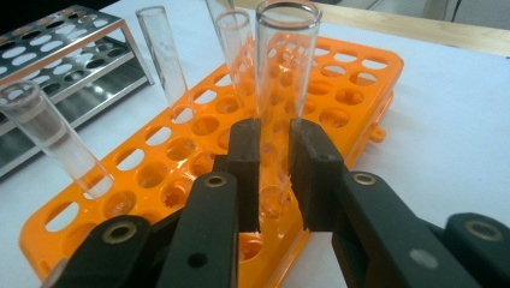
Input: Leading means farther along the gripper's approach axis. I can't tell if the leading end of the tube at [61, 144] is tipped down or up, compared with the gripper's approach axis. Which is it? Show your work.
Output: Ends: lower [105, 192]; upper [6, 85]
Axis, upper to lower (right, down, forward): x=0.01, y=0.63, z=0.77
Fingers: x=-0.01, y=-0.31, z=0.95
Result: Down
